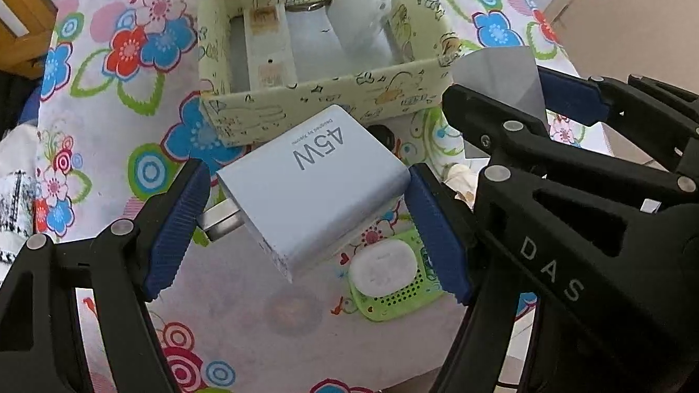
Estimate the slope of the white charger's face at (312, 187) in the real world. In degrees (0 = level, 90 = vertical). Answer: 7 deg.
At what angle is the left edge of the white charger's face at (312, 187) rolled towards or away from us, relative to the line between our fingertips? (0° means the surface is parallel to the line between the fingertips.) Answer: 2 deg towards us.
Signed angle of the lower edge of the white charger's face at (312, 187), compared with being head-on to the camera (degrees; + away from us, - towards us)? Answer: -17
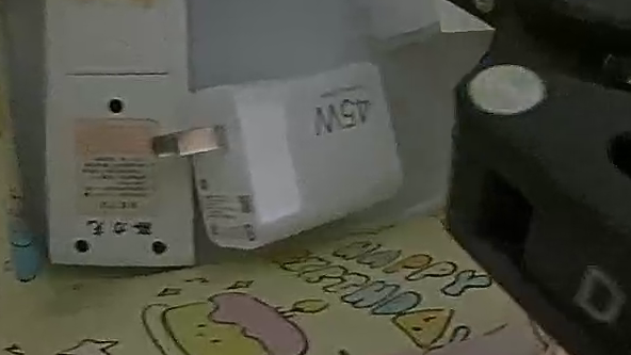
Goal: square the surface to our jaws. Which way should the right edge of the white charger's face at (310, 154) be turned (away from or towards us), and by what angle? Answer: Turn it 25 deg towards us.
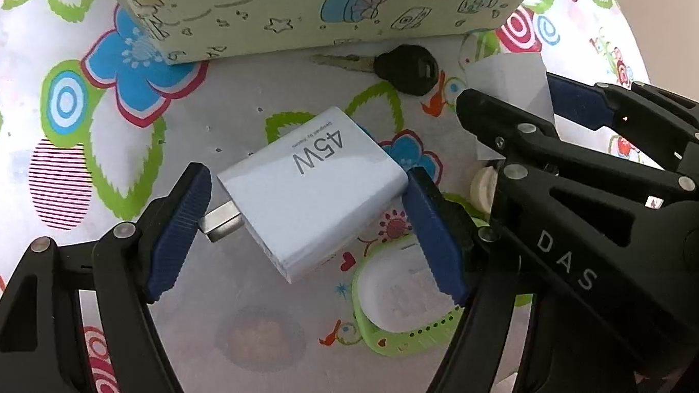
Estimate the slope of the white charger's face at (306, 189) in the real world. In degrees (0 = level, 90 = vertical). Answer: 8 deg.
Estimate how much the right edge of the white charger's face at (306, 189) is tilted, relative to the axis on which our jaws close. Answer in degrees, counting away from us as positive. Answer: 4
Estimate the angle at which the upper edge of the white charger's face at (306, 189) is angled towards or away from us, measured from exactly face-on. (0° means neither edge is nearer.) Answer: 8 deg away from us.
